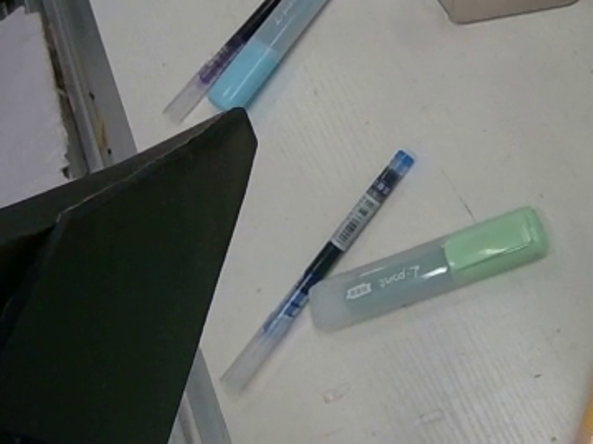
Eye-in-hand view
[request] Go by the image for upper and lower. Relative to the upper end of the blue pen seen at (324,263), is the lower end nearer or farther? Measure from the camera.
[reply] Farther
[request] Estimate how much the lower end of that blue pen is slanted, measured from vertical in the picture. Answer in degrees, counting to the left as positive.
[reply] 38
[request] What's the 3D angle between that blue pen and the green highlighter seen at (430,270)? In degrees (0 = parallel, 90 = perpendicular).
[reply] 34 deg
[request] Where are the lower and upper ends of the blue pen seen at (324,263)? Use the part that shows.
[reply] (227,388) and (408,153)
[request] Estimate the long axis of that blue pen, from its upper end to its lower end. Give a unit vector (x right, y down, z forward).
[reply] x=-0.60, y=0.78, z=0.20
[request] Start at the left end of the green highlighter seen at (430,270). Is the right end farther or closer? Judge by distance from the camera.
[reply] Closer
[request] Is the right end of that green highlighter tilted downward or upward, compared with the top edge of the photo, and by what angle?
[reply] Upward by 20 deg
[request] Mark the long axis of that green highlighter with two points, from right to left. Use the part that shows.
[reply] (544,229) and (311,313)
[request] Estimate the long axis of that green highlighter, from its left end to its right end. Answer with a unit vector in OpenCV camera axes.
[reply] x=0.84, y=-0.31, z=-0.45
